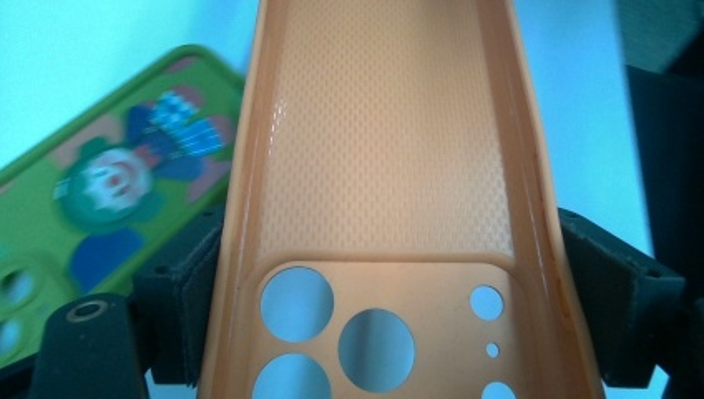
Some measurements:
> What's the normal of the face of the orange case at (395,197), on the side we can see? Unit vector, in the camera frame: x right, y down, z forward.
x=0.01, y=-0.43, z=-0.90
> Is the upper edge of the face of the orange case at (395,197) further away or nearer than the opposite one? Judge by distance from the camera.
further away
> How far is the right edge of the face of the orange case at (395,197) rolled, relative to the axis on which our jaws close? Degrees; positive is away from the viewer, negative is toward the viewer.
0
